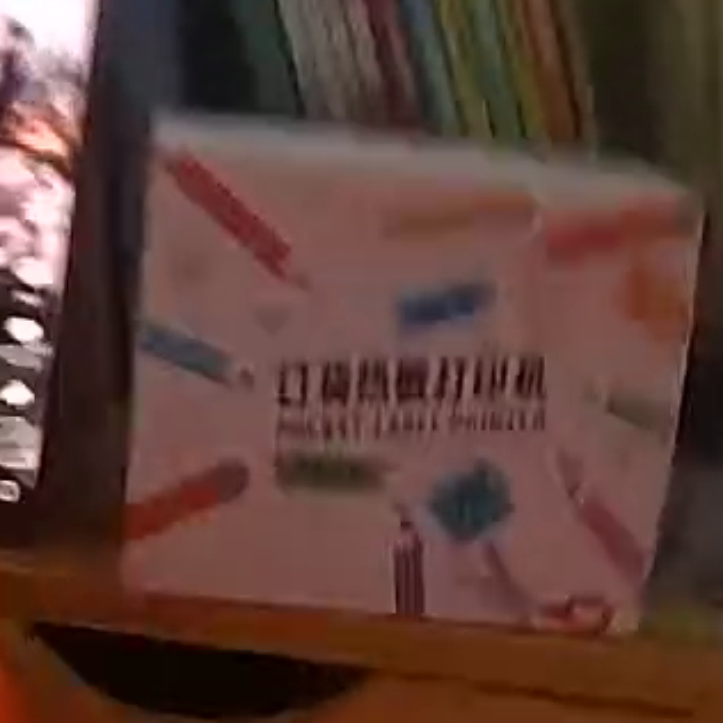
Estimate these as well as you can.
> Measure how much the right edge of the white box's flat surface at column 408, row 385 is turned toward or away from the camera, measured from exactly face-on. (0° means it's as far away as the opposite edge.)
6° away from the camera
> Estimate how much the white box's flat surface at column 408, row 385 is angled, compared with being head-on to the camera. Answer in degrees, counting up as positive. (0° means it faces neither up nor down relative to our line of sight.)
-13
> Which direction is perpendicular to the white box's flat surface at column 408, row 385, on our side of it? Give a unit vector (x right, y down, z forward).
[0.08, 0.20, -0.98]
